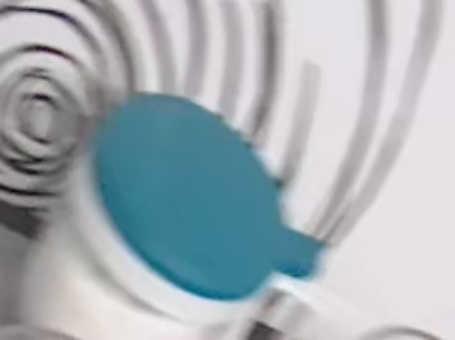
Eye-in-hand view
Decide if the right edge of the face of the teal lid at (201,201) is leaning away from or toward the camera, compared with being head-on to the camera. away
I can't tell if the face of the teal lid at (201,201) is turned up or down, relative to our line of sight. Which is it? up
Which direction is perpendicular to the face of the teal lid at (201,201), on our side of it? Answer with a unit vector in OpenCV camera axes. x=0.52, y=-0.63, z=-0.58
